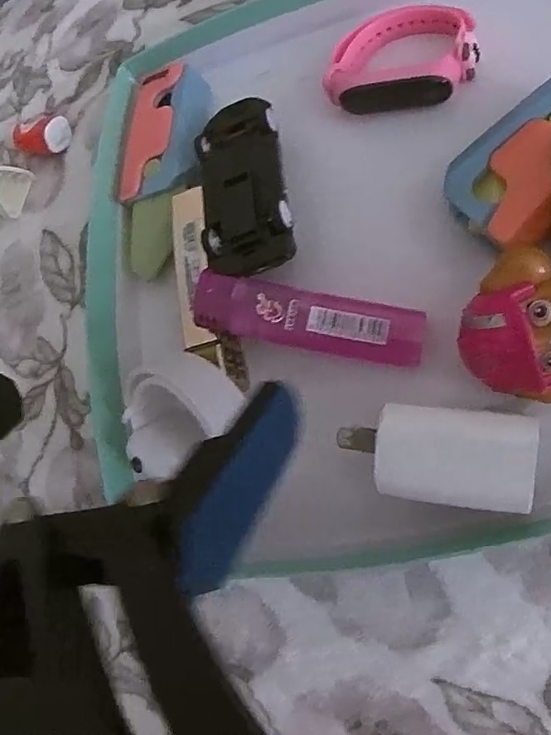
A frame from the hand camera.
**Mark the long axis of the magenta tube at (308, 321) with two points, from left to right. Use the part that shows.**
(192, 296) and (425, 343)

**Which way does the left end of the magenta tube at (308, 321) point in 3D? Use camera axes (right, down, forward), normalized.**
(-0.96, -0.19, 0.21)

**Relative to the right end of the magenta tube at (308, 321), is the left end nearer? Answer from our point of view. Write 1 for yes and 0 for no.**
0

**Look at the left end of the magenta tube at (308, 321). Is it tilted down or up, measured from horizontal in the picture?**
Up

